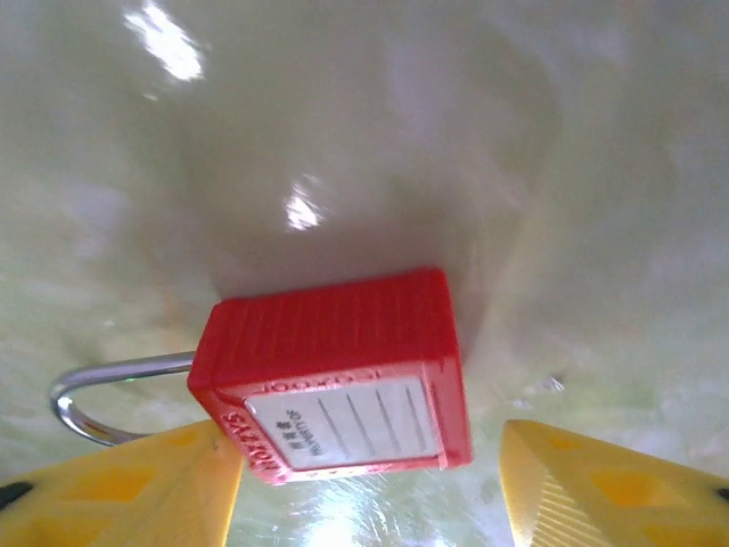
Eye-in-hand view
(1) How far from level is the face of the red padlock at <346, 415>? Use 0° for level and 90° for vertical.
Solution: 1°
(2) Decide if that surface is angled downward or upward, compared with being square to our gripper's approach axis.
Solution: Downward
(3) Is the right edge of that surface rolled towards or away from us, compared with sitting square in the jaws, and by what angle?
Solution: 1° away from us
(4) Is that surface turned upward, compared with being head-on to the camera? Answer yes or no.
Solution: No
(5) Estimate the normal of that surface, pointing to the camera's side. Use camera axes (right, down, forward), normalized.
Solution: [0.01, 0.65, -0.76]
